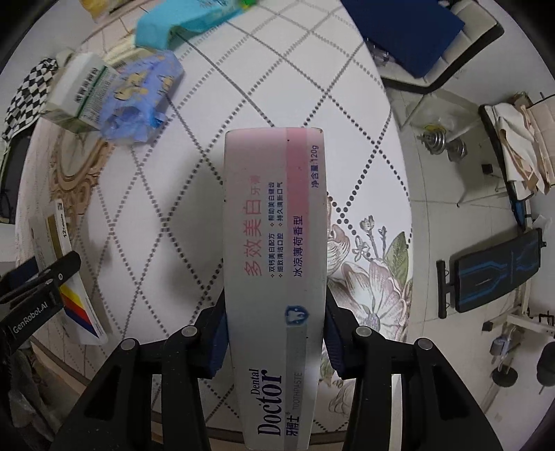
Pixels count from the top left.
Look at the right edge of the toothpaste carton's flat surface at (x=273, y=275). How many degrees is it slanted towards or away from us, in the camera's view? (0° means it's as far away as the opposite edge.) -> 3° towards
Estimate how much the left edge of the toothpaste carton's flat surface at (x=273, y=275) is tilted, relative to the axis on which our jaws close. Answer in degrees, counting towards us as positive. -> -3
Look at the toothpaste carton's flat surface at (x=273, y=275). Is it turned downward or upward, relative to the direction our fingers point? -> up
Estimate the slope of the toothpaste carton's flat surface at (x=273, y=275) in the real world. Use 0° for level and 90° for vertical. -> 4°
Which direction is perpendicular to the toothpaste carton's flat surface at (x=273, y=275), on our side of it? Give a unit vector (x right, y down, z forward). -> (-0.04, 0.00, -1.00)
